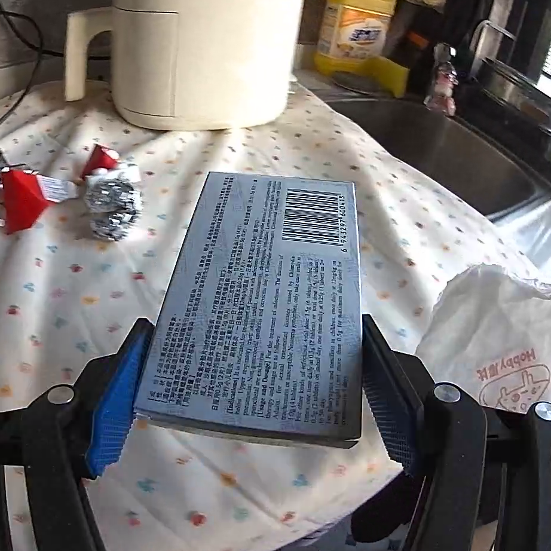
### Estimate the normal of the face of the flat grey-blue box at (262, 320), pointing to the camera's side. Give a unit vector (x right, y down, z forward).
(0.03, -0.58, -0.82)

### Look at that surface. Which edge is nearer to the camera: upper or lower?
Lower

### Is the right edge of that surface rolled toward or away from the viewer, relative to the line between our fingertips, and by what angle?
Toward by 2 degrees

